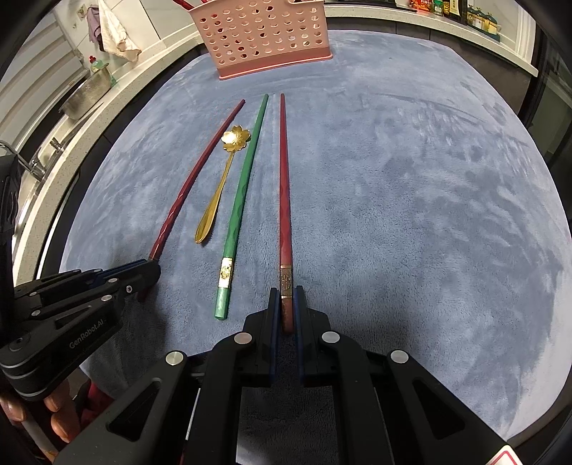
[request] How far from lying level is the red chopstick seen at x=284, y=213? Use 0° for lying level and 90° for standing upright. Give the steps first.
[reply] Ends: lower x=287, y=333; upper x=282, y=93
Axis, upper to lower (right, down, forward): (0.02, 0.89, -0.46)
Up: (-0.21, -0.42, -0.88)
Result: 1°
